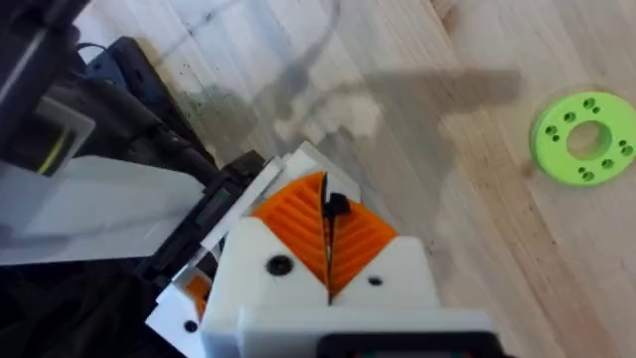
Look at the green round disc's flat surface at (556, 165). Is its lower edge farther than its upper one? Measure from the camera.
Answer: Yes
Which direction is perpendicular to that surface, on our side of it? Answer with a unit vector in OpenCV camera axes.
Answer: (-0.19, 0.23, -0.95)
